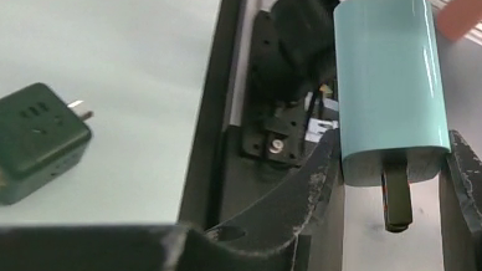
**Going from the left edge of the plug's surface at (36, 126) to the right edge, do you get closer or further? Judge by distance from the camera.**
Further

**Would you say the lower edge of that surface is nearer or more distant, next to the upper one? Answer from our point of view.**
Nearer

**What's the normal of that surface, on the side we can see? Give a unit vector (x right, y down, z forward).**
(0.40, -0.45, -0.80)

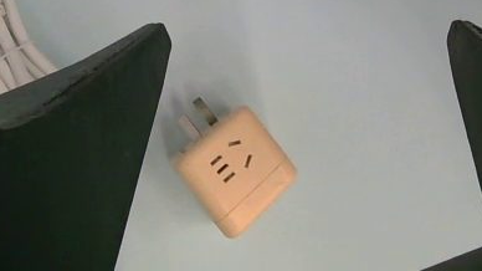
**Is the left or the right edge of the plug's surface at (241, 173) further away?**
Right

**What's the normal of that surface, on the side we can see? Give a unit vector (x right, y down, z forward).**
(0.24, -0.02, -0.97)

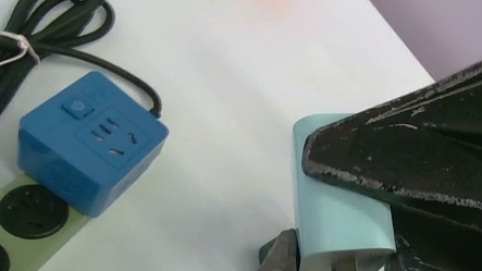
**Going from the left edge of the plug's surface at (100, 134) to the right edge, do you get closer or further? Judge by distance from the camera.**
Further

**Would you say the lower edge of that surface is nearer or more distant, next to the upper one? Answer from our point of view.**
Nearer

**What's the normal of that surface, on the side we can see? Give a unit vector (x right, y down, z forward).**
(0.40, -0.43, -0.81)

